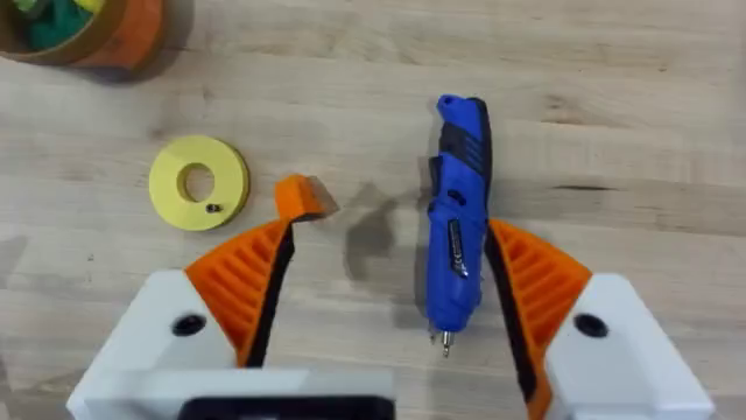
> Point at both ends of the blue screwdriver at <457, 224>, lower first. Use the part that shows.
<446, 356> and <469, 95>
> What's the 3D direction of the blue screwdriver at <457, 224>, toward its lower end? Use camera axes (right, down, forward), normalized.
[-0.09, 1.00, -0.03]
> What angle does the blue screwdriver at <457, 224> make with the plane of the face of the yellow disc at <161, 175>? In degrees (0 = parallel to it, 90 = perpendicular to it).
2°.
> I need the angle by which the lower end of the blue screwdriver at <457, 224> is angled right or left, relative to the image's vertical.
5° left.
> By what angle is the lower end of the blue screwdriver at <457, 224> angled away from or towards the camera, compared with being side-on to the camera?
1° towards.
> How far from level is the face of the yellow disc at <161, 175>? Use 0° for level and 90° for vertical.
1°.
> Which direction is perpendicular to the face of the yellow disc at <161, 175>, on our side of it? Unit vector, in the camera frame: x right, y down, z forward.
[-0.06, 0.01, -1.00]
